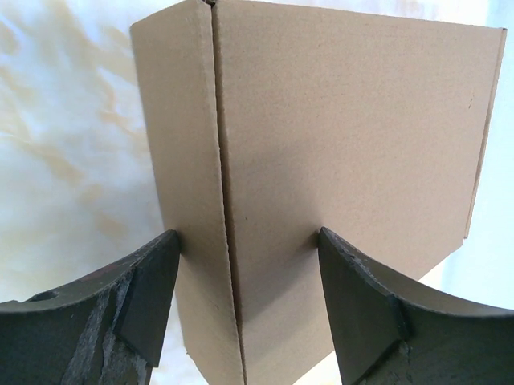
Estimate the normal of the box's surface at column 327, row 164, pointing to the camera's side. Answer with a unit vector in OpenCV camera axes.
[0.62, 0.24, -0.75]

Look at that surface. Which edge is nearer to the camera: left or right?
left

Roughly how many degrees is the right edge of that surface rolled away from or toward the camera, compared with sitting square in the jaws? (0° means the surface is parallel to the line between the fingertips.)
away by 38°

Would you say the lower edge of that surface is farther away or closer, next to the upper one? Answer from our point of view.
farther away

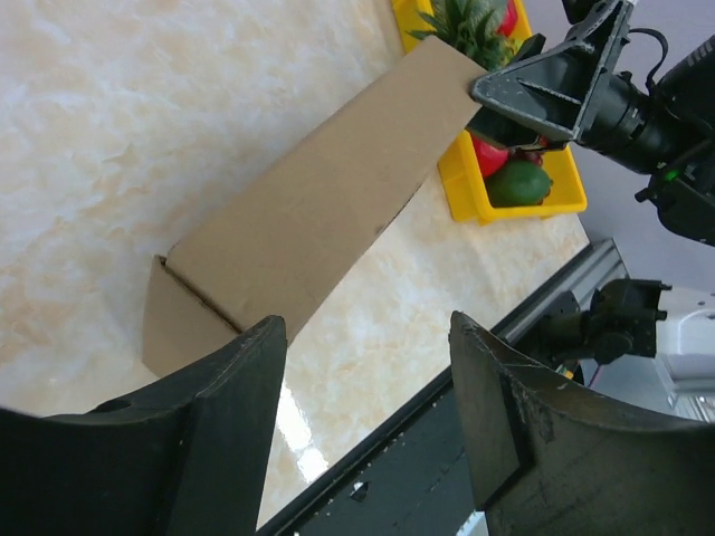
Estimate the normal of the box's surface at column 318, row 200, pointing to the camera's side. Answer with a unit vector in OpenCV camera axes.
[0.32, -0.42, -0.85]

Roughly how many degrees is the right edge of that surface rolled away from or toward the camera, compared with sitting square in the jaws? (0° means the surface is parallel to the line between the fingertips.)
away by 21°

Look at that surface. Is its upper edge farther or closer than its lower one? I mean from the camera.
farther

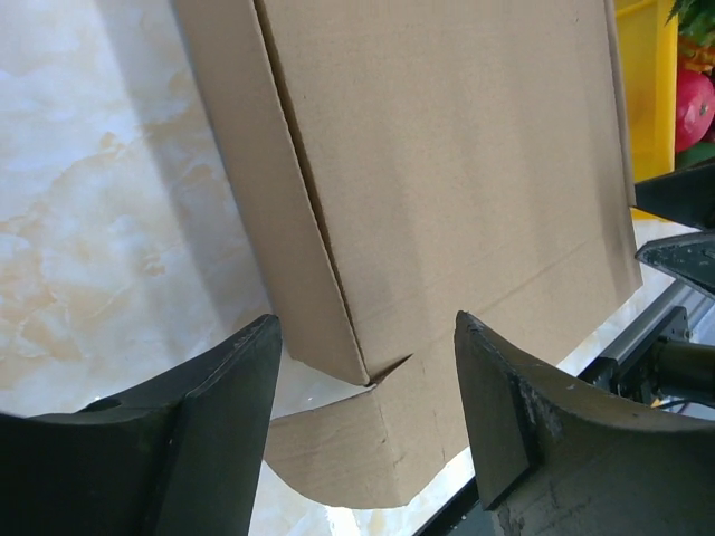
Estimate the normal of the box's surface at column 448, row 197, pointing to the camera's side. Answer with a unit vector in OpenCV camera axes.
[0.59, 0.03, -0.81]

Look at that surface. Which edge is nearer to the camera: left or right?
left

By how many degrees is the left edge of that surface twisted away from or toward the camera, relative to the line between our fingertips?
toward by 38°

